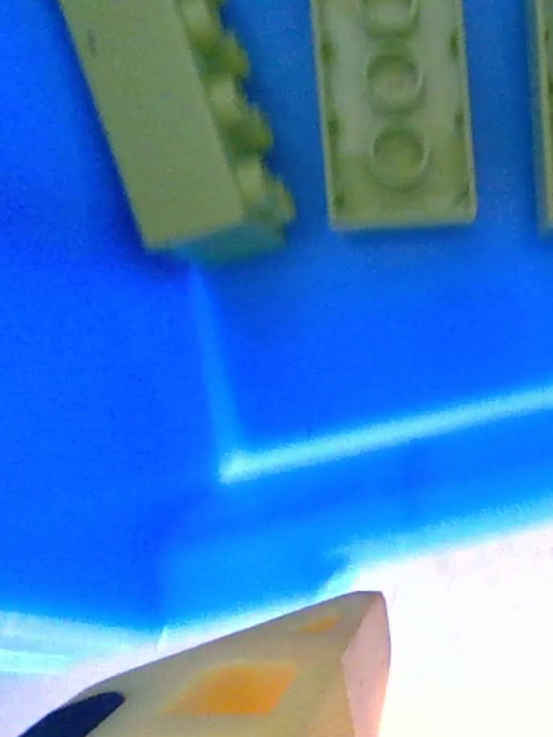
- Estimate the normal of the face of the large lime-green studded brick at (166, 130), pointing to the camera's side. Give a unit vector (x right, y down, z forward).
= [-0.28, 0.10, -0.95]
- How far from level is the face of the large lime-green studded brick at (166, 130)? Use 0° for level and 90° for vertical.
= 2°.
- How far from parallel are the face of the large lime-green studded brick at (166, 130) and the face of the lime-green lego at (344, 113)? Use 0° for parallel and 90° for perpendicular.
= 1°.
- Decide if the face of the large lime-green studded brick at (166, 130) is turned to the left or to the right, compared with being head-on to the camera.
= Left.
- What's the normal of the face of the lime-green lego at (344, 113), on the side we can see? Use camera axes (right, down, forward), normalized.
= [-0.27, 0.08, -0.96]
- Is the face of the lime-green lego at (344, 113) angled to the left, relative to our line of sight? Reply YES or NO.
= YES
